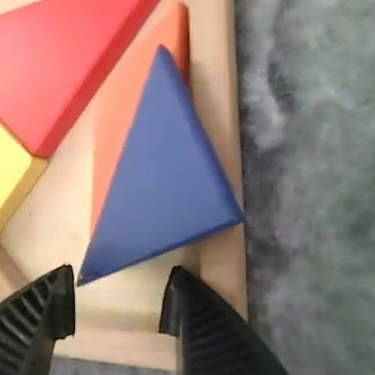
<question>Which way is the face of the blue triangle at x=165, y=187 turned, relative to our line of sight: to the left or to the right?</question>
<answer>Left.</answer>
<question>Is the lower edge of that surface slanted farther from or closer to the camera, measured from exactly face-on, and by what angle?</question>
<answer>7 deg closer.</answer>
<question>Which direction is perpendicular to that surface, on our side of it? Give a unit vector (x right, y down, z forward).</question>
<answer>(-0.39, -0.11, -0.92)</answer>
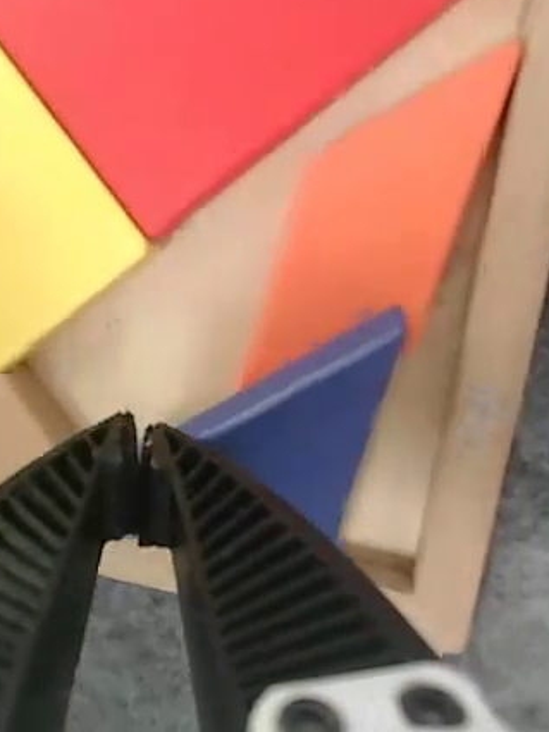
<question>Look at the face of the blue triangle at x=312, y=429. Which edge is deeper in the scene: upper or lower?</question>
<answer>Lower.</answer>
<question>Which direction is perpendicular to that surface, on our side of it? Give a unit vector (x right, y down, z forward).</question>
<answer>(0.24, 0.33, -0.91)</answer>
